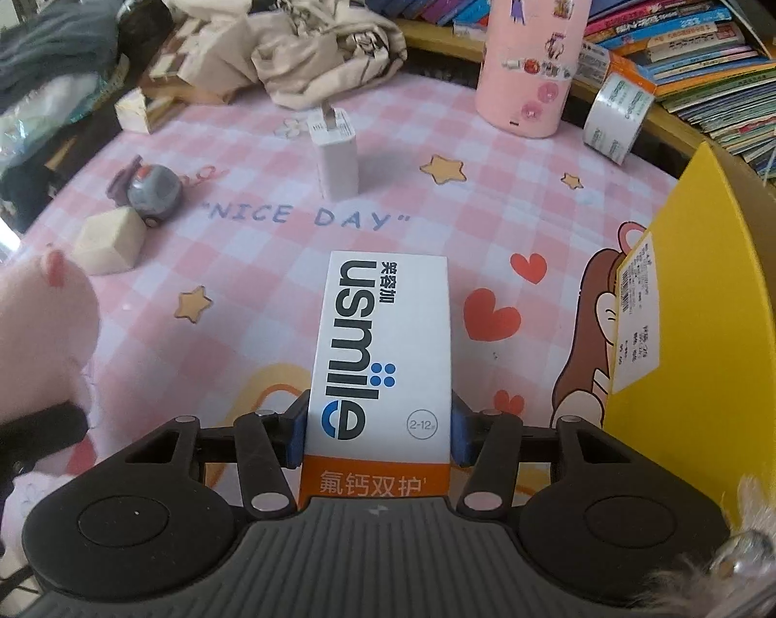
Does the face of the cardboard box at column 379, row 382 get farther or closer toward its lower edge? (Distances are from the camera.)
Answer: closer
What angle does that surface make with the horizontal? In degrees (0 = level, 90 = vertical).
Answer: 3 deg
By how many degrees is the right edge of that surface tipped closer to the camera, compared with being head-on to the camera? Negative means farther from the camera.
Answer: 0
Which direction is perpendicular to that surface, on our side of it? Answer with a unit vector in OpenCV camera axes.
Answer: [0.03, -0.45, -0.89]
